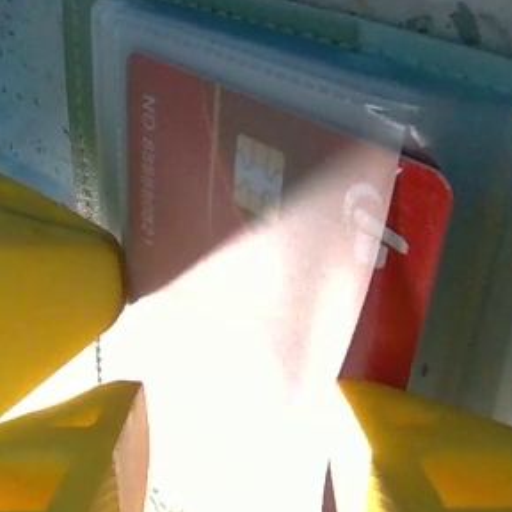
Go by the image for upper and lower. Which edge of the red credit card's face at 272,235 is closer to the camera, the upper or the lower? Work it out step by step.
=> Normal (right, down, forward): [-0.68, 0.37, -0.63]
Result: The upper edge
